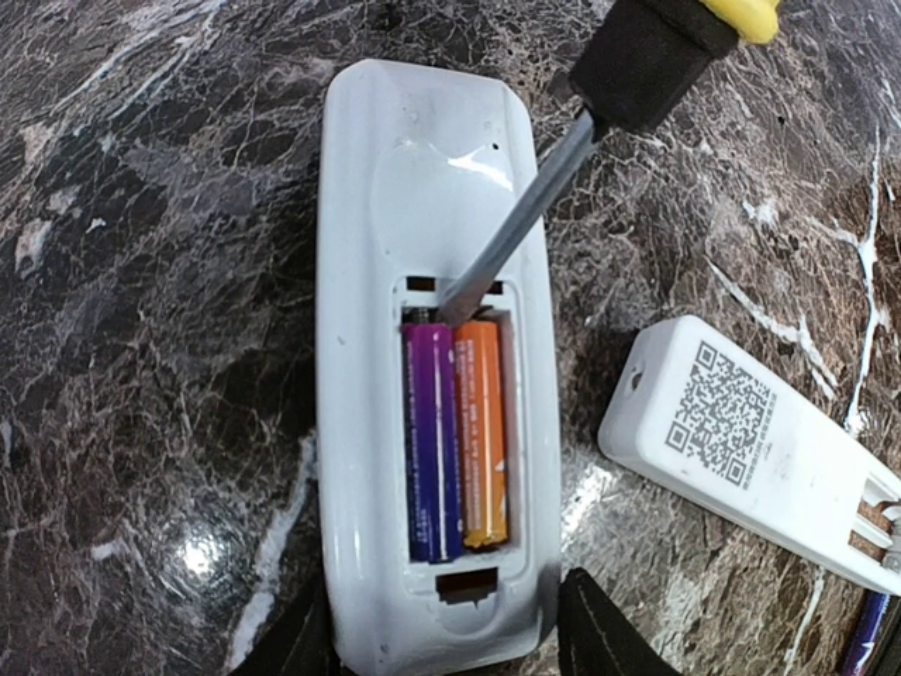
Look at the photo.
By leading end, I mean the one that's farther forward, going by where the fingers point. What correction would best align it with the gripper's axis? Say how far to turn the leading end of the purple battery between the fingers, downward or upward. turn it 57 degrees downward
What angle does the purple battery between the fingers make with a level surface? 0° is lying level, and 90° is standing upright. 1 degree
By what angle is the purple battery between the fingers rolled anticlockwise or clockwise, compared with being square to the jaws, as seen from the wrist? 1 degree anticlockwise
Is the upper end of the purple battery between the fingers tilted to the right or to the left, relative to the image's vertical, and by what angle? 2 degrees to the left
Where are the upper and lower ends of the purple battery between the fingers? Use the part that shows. (430, 323) and (437, 562)
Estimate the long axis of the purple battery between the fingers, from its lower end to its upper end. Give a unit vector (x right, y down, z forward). [-0.03, -0.99, 0.15]
